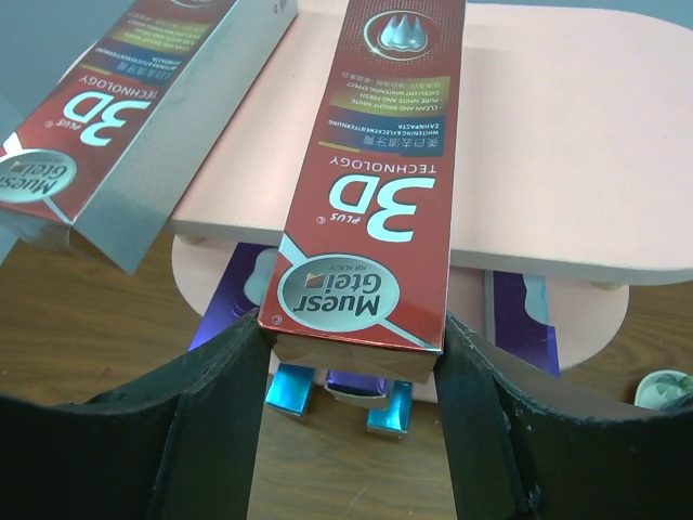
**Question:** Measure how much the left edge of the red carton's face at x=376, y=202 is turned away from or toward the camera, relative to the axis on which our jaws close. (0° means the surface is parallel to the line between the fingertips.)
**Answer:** 3 degrees away.

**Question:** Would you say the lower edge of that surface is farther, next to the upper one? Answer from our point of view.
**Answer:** No.

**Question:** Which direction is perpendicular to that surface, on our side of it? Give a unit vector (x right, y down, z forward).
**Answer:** x=-0.08, y=-0.47, z=-0.88

